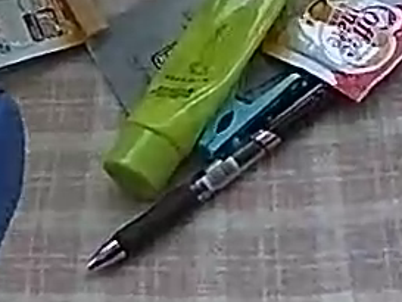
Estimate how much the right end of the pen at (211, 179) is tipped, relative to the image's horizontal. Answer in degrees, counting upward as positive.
37
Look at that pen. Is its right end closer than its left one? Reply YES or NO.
NO
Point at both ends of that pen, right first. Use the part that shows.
(332, 86) and (88, 269)
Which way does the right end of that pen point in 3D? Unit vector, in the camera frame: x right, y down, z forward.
[0.78, -0.59, 0.20]
